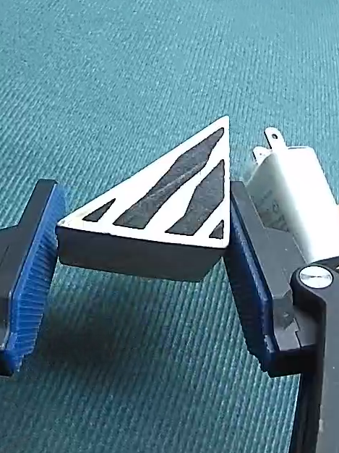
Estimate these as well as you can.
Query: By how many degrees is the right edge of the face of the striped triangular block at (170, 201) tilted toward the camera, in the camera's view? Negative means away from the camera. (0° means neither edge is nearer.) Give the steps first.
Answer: Normal (right, down, forward): x=0.15, y=-0.44, z=-0.88
Result: -10
